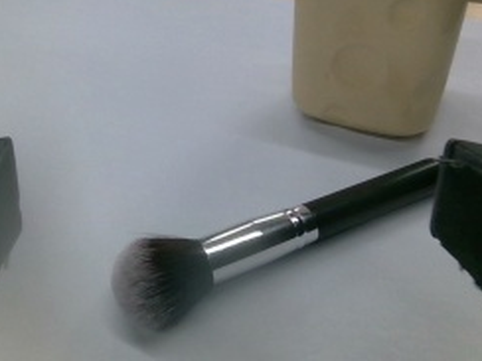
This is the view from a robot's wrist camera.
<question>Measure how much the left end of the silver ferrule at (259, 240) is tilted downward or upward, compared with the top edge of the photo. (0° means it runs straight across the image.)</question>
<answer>Down by 23°.</answer>
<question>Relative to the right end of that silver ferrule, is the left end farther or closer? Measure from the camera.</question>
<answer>Closer.</answer>
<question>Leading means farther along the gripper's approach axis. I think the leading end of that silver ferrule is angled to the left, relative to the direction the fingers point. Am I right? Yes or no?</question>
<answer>No.</answer>
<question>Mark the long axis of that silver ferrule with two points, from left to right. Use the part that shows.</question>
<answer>(207, 262) and (313, 218)</answer>
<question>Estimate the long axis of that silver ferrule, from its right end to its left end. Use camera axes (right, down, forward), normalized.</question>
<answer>[-0.87, 0.32, -0.39]</answer>
